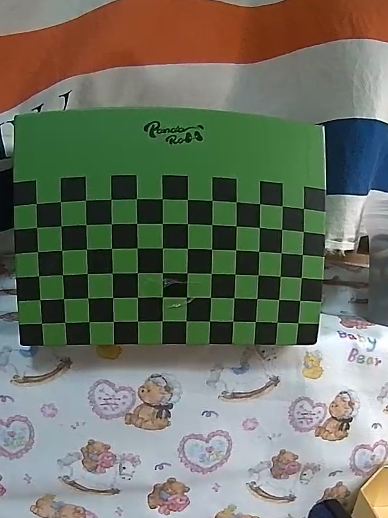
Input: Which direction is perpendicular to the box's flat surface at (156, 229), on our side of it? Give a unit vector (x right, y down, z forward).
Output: [0.15, 0.06, -0.99]
